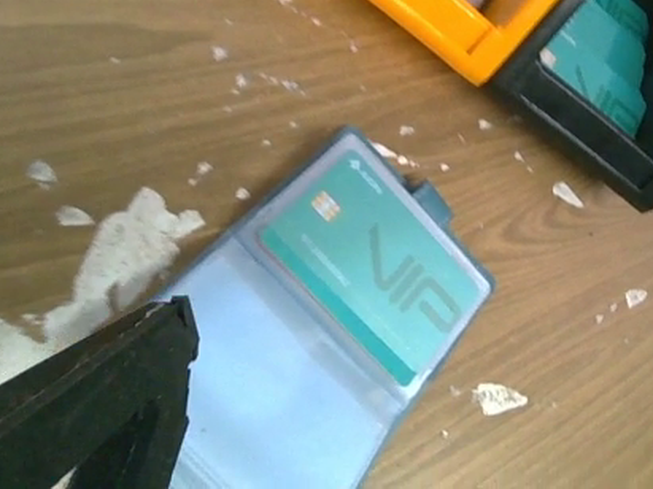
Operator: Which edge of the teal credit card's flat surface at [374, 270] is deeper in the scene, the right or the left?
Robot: Right
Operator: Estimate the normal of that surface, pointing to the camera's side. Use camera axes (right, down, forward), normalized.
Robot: [0.32, -0.11, -0.94]
